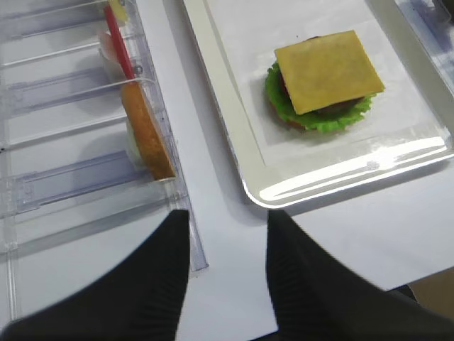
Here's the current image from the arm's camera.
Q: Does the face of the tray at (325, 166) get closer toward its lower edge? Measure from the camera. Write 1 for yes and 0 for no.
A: 1
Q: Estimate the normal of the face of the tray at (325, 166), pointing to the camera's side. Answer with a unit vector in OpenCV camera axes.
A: [0.02, -0.33, -0.94]
